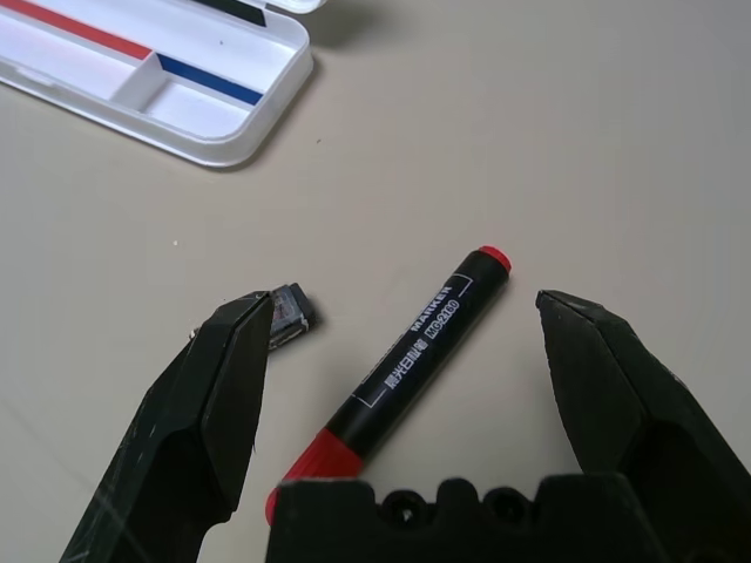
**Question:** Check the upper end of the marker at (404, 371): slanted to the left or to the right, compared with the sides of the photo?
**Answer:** to the right

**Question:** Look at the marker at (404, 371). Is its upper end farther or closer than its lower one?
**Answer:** farther

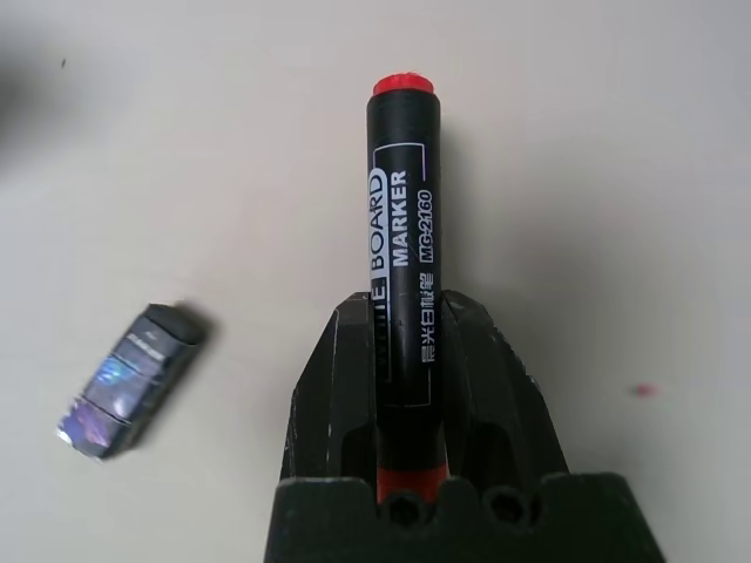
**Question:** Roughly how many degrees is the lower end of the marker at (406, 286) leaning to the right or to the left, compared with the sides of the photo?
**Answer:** to the right by 2°

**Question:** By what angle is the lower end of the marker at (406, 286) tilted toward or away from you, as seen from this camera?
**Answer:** toward me by 2°

